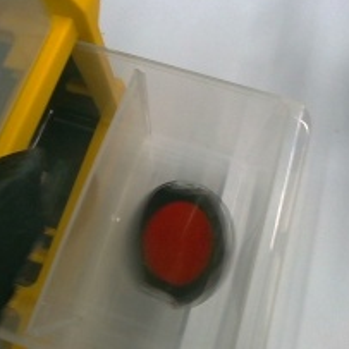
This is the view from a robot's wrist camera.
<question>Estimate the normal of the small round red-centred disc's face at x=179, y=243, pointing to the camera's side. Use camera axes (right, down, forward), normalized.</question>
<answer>x=-0.03, y=-0.25, z=-0.97</answer>
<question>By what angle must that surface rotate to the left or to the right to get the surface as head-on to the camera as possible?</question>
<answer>turn it 1 deg to the right</answer>
